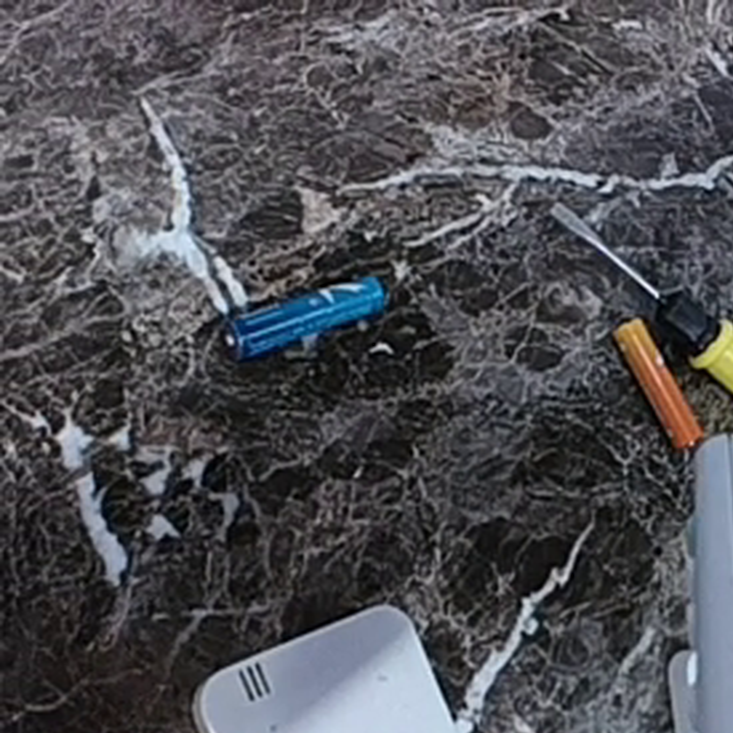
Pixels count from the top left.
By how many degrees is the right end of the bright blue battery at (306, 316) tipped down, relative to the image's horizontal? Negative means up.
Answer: -18
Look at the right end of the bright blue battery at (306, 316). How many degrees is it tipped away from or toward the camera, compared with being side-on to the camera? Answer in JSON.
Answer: {"direction": "away", "degrees": 22}
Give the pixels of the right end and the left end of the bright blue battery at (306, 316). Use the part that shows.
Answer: (385, 291) and (228, 343)
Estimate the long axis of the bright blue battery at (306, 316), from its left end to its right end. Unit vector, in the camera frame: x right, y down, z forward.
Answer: x=0.86, y=-0.29, z=0.42
